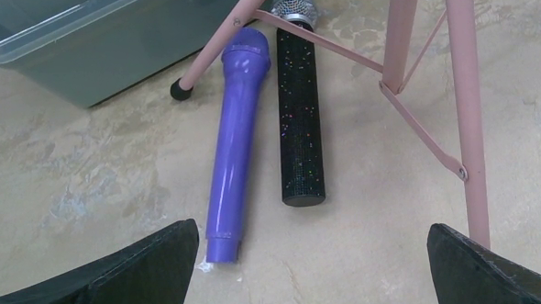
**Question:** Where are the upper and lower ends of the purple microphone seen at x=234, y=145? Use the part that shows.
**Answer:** x=250, y=28 and x=218, y=262

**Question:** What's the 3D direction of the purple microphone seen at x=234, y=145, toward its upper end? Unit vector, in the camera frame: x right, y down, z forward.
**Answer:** x=0.10, y=-0.94, z=0.33

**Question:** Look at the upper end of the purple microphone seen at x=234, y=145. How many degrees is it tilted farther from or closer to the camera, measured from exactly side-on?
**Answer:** Farther from the camera by 21 degrees.

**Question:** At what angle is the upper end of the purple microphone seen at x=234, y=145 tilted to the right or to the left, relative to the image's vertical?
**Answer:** To the right by 8 degrees.

